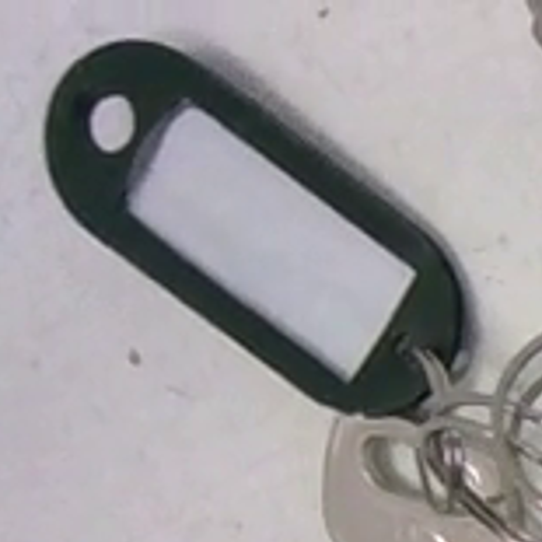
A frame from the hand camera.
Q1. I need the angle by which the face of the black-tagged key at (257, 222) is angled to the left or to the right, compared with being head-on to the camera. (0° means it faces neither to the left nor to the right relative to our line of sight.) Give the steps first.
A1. Normal (right, down, forward): x=-0.75, y=0.03, z=-0.66
Result: to the left by 49 degrees

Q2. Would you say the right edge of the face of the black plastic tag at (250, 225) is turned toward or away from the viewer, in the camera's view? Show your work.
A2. Normal (right, down, forward): x=-0.75, y=0.02, z=-0.66
Result: toward the viewer

